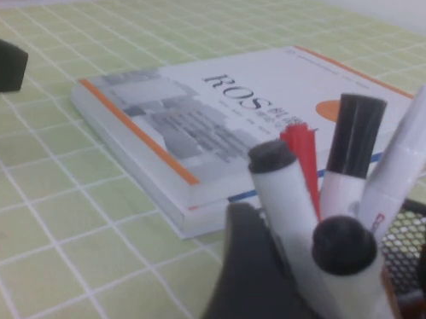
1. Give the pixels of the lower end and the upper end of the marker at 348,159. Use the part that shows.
335,222 and 363,95
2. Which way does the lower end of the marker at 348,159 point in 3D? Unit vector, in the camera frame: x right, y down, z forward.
(-0.18, 0.97, 0.13)
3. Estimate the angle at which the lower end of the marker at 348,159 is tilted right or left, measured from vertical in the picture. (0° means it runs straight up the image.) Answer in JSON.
{"direction": "left", "degrees": 12}
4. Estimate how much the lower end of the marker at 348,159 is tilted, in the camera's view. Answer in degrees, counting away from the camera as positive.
4
